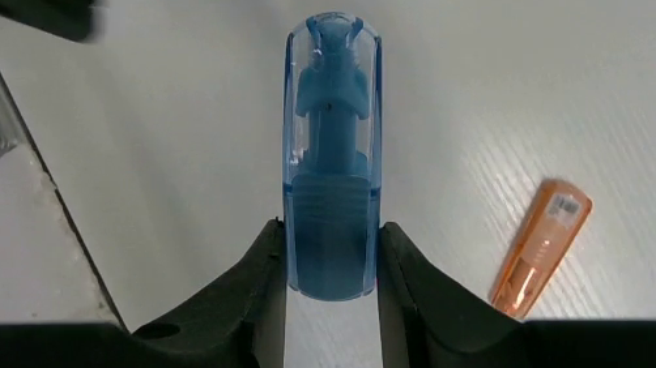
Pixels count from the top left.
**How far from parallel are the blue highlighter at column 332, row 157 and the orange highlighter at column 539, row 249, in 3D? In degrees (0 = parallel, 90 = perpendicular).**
30 degrees.

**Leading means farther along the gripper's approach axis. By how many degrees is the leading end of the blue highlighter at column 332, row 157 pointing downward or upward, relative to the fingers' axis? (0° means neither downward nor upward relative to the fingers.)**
Up by 72 degrees.

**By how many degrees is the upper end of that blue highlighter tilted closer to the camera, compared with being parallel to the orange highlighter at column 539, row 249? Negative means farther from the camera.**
19

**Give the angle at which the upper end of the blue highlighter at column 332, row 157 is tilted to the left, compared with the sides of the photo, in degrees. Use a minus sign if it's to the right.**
0

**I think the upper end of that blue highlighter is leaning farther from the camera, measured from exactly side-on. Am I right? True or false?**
False.

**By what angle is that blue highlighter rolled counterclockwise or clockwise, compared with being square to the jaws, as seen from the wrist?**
CW by 1 degree.

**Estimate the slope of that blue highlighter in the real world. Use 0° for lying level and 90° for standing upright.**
27 degrees.

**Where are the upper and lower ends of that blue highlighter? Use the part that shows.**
column 332, row 13 and column 331, row 300

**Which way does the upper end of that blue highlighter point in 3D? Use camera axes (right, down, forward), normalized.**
x=0.00, y=-0.84, z=-0.55

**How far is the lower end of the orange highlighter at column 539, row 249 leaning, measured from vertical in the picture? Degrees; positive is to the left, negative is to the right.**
30

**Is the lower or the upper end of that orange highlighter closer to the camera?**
Upper.

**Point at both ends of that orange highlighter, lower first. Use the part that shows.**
column 503, row 312 and column 575, row 186

